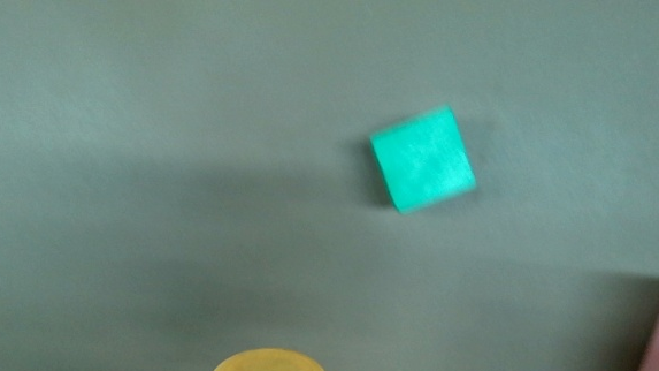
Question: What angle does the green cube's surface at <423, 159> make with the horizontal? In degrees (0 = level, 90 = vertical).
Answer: 1°.

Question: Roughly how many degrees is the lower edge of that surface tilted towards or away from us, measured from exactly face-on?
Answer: 2° towards us.

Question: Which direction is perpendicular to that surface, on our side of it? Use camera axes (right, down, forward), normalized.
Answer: (-0.08, 0.01, -1.00)

